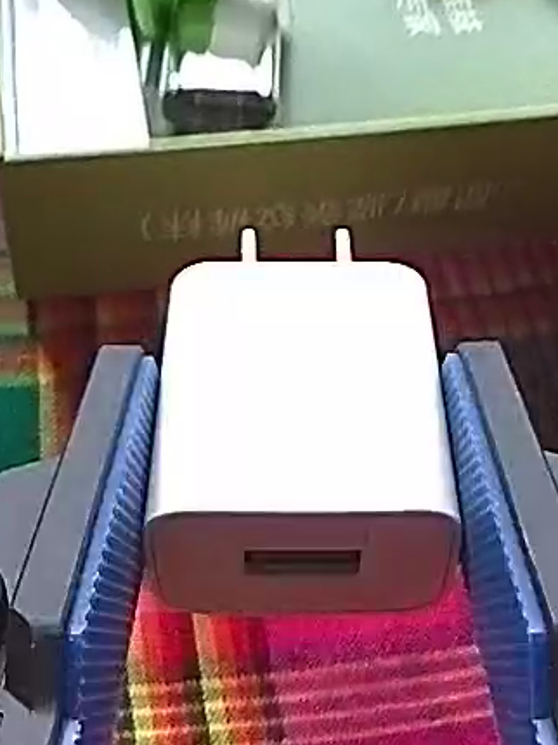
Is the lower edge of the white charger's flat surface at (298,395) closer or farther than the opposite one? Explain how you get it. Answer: Normal (right, down, forward): (0.00, -0.62, -0.79)
Result: Closer.
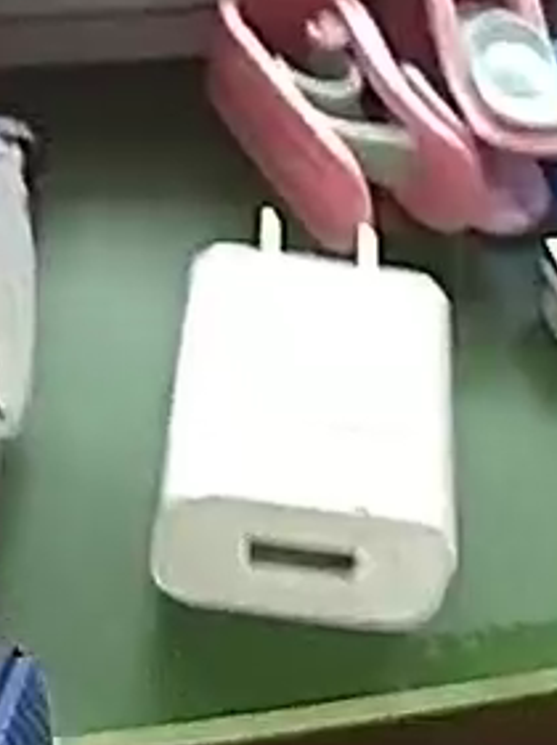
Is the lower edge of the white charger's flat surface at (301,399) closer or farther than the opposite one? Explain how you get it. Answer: Normal (right, down, forward): (0.15, -0.65, -0.74)
Result: Closer.
